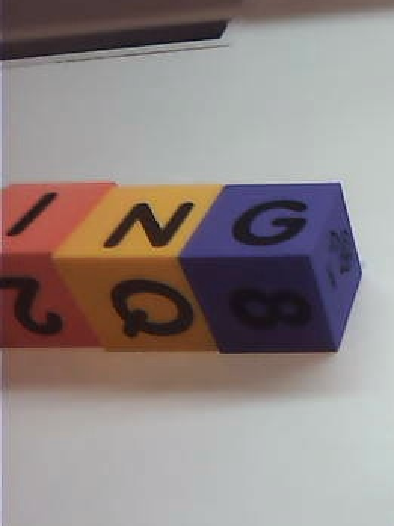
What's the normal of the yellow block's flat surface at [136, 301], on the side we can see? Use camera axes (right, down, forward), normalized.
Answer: (-0.40, 0.58, -0.71)
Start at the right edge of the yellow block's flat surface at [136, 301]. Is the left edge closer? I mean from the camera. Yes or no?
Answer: no
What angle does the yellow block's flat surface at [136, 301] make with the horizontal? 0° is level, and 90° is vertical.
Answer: 86°
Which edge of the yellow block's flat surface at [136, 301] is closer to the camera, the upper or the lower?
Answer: upper
